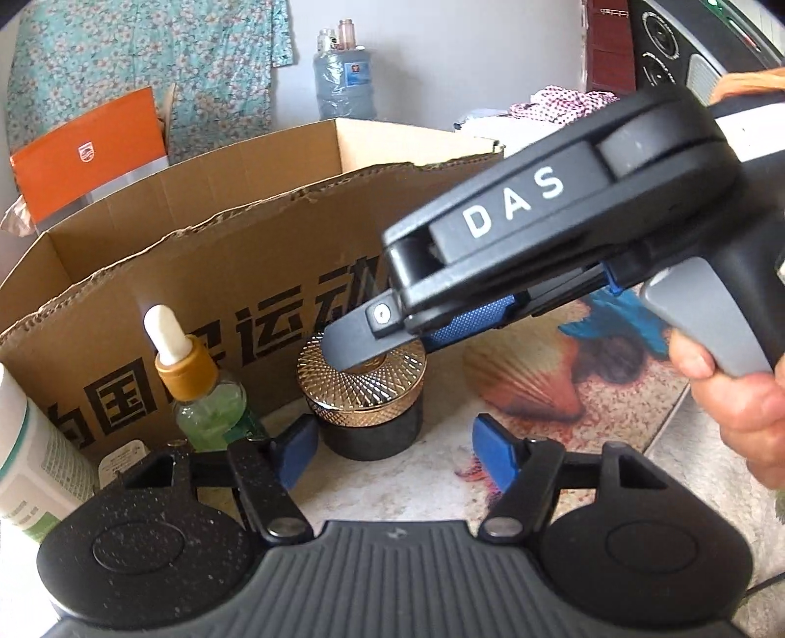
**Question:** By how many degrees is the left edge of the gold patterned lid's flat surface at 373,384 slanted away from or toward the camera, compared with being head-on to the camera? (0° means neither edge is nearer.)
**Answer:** 7 degrees away

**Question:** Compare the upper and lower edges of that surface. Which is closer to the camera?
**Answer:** lower

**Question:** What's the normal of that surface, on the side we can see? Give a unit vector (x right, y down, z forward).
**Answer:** x=-0.07, y=-0.61, z=-0.79

